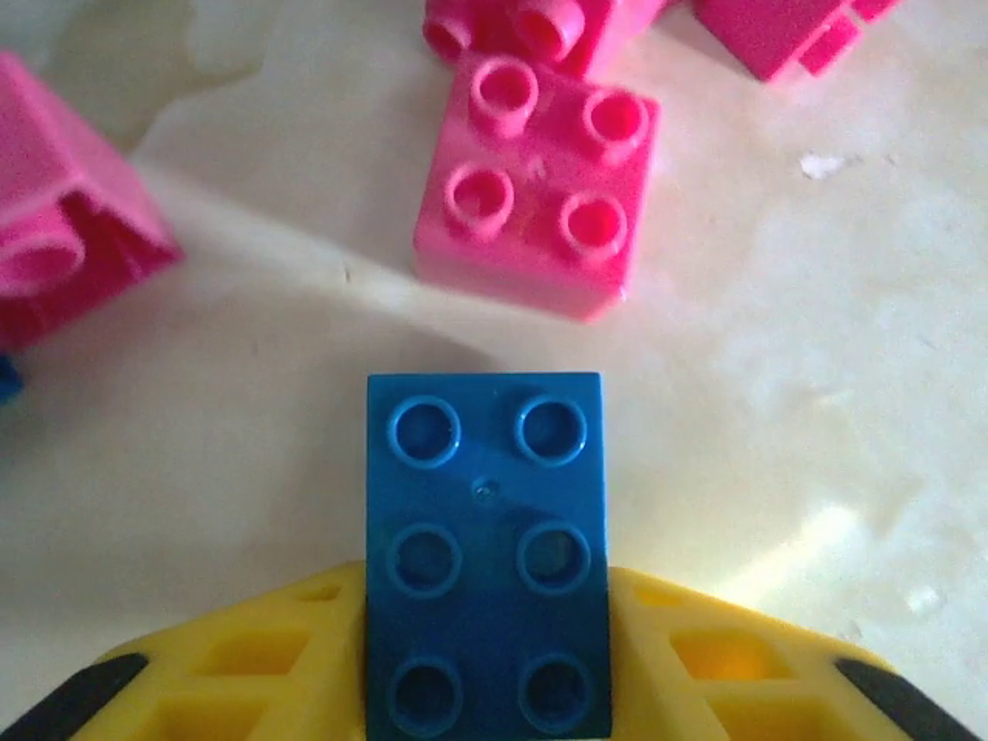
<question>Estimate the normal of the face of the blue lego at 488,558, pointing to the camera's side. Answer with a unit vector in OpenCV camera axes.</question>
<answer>x=0.04, y=-0.12, z=-0.99</answer>
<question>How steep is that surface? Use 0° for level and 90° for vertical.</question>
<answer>3°</answer>
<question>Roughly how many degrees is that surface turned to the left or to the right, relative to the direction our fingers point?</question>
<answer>2° right</answer>
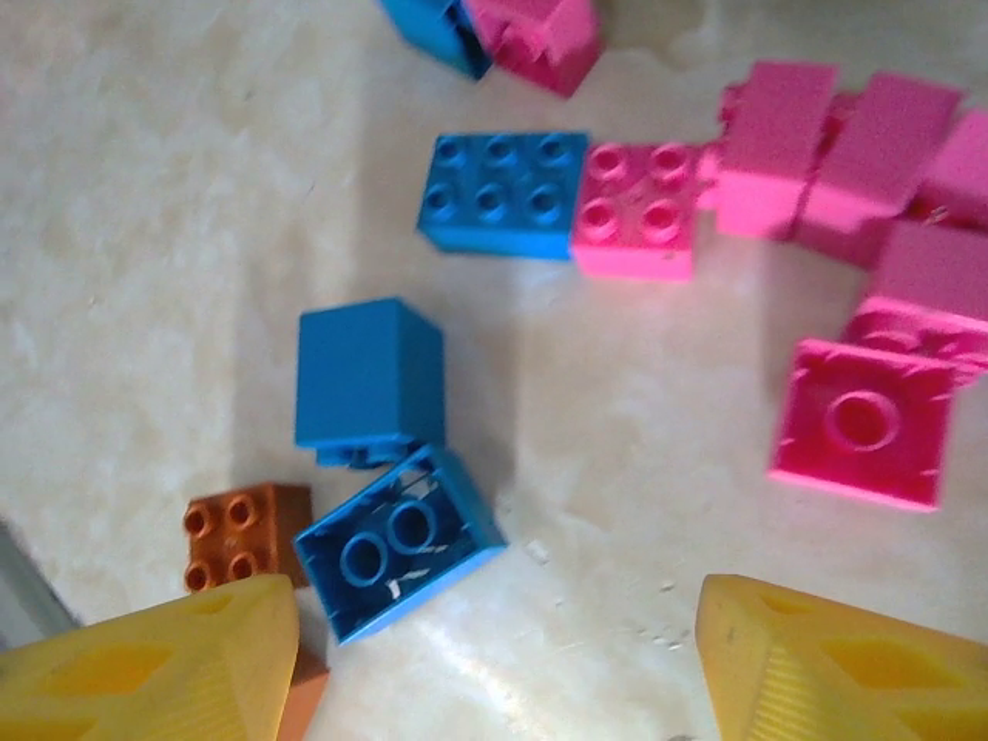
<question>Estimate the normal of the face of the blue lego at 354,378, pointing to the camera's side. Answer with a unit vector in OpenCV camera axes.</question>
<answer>x=-0.32, y=-0.24, z=-0.92</answer>
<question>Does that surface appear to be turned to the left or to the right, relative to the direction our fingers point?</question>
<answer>left</answer>
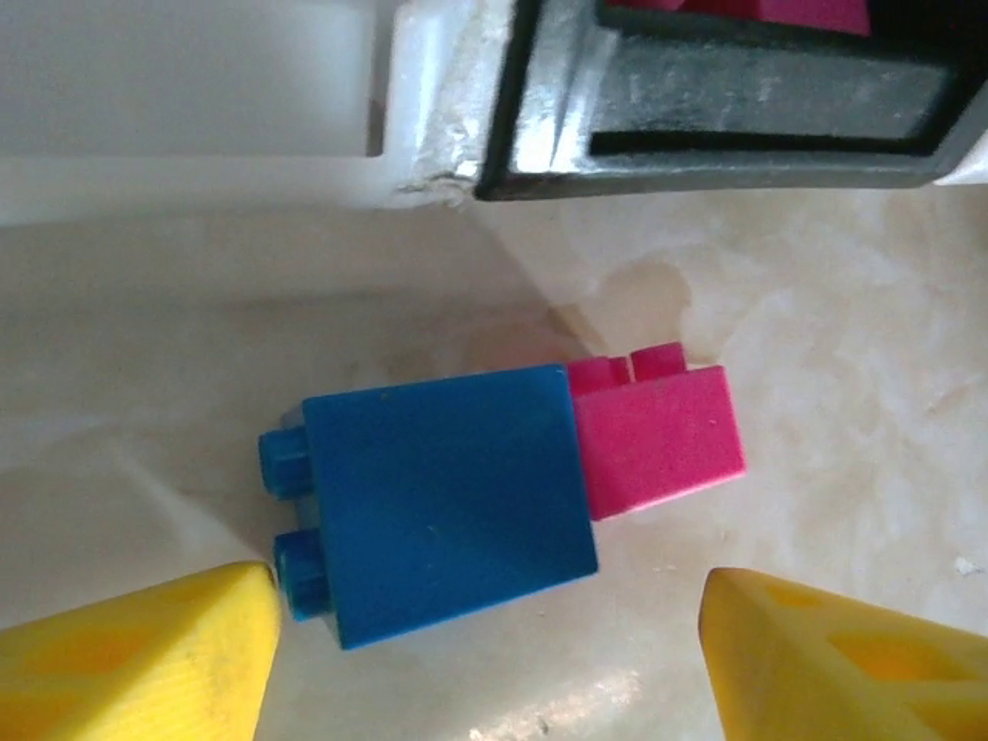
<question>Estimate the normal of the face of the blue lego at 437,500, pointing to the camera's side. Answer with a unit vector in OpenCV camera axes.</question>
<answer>x=0.40, y=-0.13, z=-0.91</answer>
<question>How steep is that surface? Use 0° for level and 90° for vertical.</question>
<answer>1°</answer>
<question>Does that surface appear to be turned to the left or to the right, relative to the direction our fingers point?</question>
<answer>right</answer>
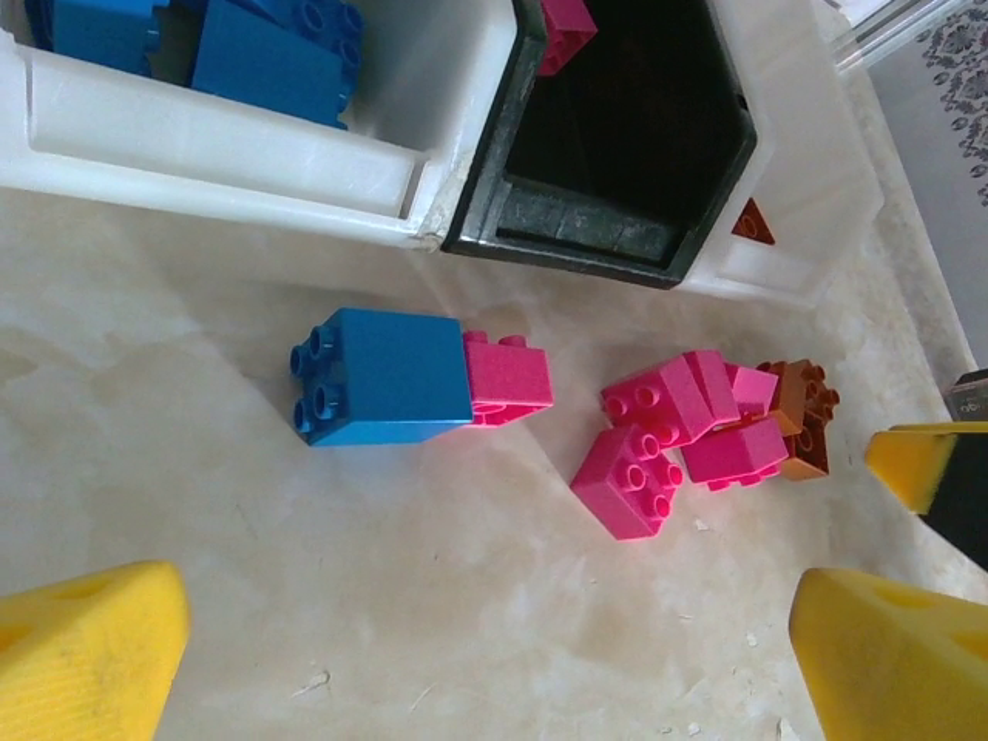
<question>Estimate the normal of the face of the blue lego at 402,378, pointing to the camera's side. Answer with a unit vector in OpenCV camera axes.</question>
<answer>x=0.57, y=-0.31, z=-0.76</answer>
